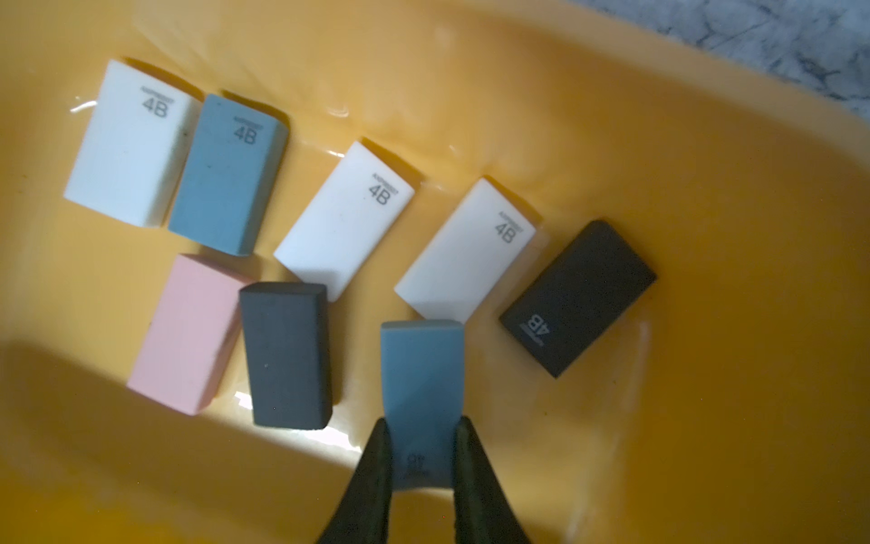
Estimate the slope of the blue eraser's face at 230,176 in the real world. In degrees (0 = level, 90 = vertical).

1°

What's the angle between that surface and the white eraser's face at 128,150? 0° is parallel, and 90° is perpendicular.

2°

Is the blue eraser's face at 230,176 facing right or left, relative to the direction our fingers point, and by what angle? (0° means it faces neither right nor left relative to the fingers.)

2° right

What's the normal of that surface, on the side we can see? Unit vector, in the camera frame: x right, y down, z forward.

x=0.06, y=0.09, z=-0.99

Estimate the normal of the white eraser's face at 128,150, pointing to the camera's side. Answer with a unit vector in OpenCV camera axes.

x=0.09, y=0.09, z=-0.99

